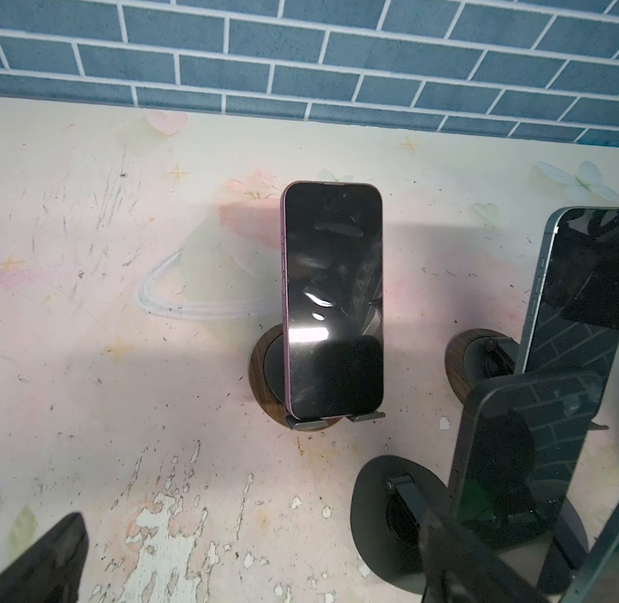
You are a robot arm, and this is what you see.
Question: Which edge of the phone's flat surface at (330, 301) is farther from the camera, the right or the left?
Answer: Right.

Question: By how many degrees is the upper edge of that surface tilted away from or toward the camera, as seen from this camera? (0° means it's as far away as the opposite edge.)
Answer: 0°.

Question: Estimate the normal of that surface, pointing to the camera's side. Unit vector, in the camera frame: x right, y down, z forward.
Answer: (0.36, 0.00, -0.93)

